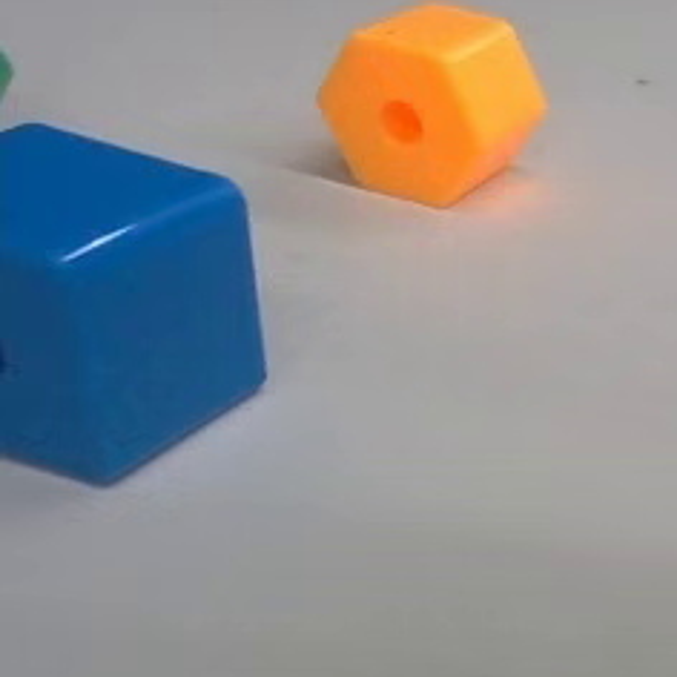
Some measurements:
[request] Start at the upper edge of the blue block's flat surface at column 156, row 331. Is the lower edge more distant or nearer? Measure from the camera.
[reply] More distant
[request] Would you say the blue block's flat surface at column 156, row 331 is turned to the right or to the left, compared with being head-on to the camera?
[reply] Right
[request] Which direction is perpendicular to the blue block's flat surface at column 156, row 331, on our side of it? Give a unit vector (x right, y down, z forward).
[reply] x=0.81, y=0.25, z=-0.54
